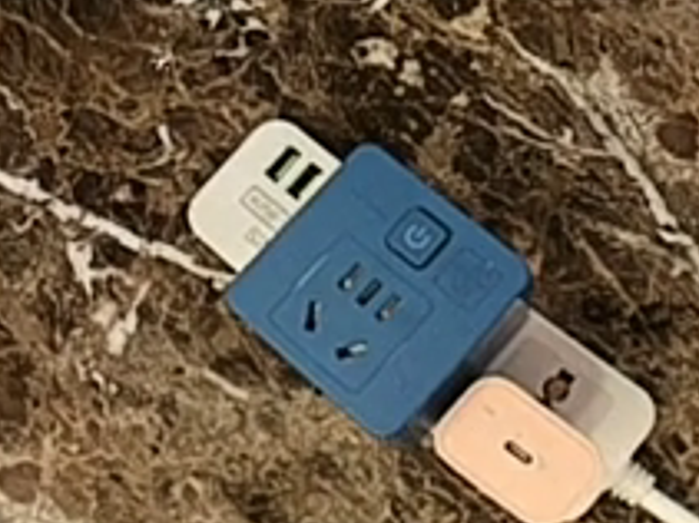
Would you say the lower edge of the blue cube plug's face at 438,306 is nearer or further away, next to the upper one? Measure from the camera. nearer
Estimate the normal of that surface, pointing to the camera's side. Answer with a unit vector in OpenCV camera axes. x=-0.14, y=-0.22, z=-0.96
